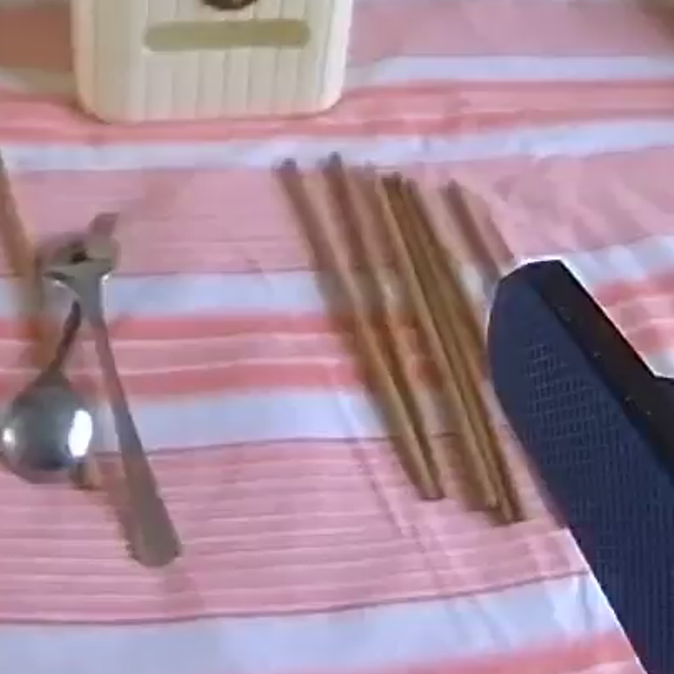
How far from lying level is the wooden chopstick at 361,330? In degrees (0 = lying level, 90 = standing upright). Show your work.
Ends: upper 283,161; lower 435,498
Axis, lower to upper (right, down, forward): (-0.30, -0.70, 0.65)
Up: (0.15, -0.70, -0.70)
Result: 1°
